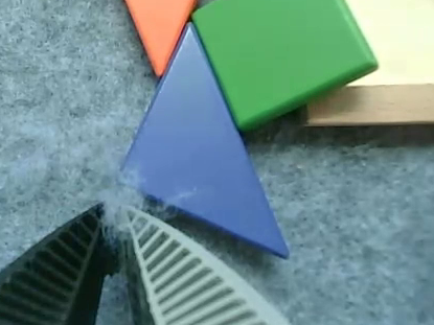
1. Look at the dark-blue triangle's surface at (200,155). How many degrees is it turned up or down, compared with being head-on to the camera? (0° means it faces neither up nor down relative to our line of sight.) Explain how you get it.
Normal (right, down, forward): x=0.14, y=-0.06, z=-0.99
Result: up by 4 degrees
